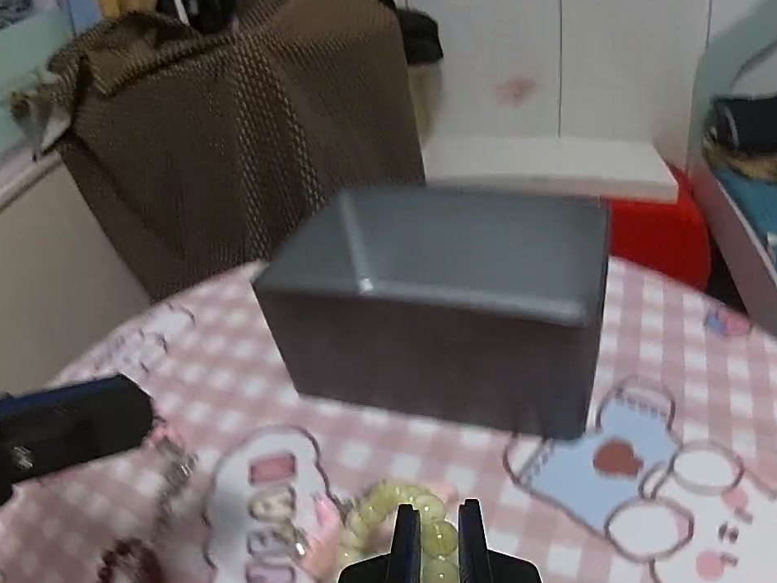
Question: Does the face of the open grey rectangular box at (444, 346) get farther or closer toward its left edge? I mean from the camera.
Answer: farther

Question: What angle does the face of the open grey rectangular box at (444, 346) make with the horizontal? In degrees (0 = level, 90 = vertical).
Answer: 89°

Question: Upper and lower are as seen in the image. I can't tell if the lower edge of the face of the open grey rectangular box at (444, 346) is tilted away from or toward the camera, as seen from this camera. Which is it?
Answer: away

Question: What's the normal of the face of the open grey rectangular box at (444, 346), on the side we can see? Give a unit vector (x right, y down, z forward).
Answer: [-0.37, 0.59, -0.72]

